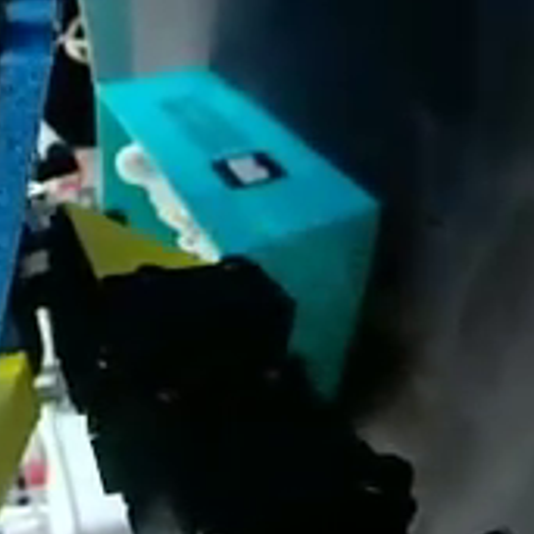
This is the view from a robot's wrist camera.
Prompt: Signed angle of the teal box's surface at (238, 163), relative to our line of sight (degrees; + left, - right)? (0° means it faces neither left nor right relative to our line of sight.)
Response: 0

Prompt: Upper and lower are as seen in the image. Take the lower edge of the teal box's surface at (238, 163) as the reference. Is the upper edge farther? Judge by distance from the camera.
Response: yes

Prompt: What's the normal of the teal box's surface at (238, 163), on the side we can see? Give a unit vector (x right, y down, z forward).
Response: [0.05, -0.79, -0.61]

